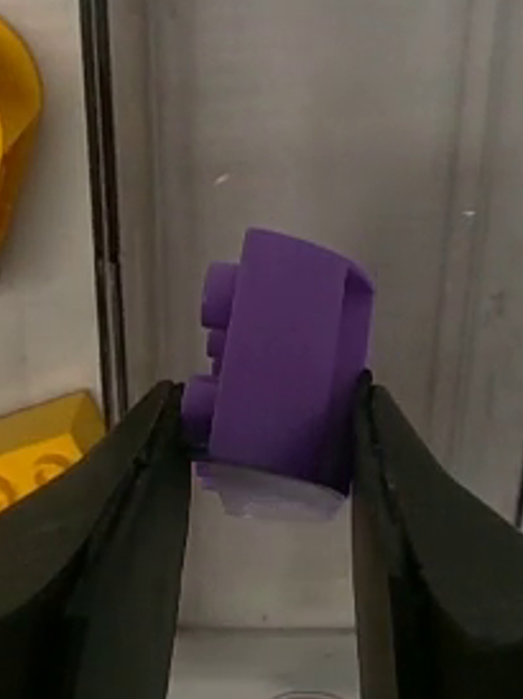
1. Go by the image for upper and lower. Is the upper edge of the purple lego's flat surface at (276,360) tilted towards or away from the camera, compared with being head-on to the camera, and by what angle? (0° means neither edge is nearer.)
away by 7 degrees
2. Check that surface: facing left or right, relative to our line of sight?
right
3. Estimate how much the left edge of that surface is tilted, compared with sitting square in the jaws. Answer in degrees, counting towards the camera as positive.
12
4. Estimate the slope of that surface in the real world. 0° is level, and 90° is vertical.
38 degrees
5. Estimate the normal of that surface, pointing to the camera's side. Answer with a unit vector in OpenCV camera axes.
[0.16, -0.13, -0.98]
